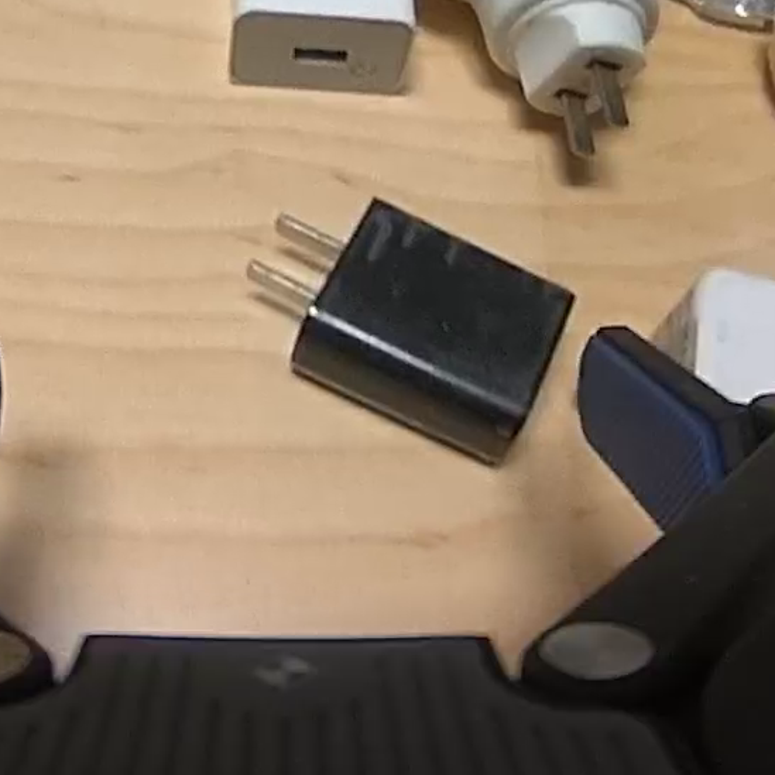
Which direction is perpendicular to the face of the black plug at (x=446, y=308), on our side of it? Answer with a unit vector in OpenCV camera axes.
x=0.14, y=-0.38, z=-0.92
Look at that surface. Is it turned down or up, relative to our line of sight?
up
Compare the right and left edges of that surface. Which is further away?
right
